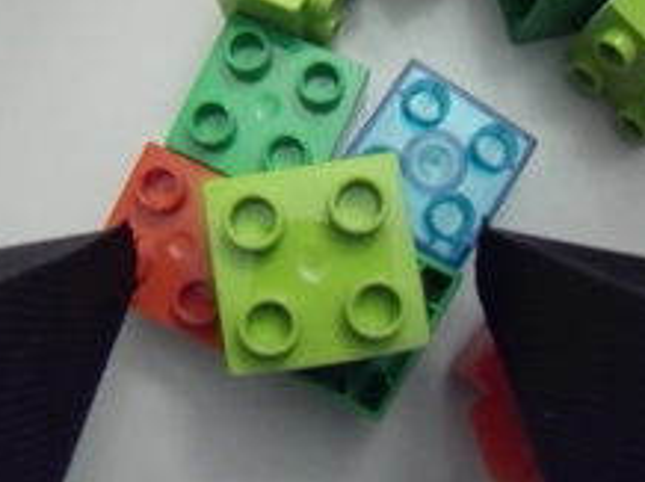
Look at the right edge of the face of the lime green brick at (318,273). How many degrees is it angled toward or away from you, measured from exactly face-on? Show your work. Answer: Normal (right, down, forward): [0.03, -0.08, -1.00]
Result: 1 degree away from me
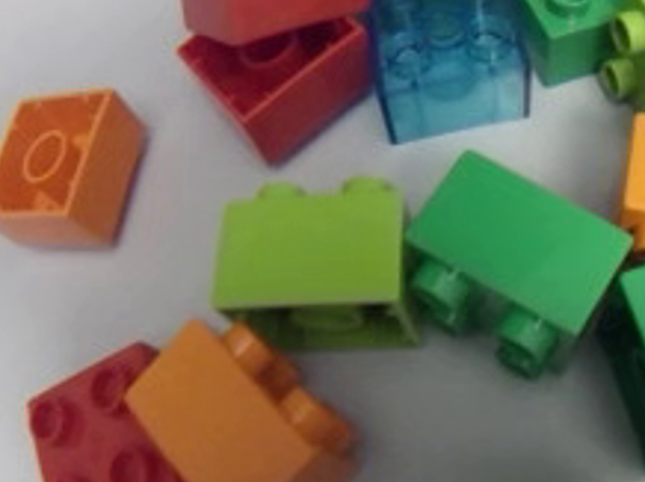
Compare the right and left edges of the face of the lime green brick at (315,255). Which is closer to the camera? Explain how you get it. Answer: Normal (right, down, forward): [-0.28, -0.37, -0.89]
Result: the right edge
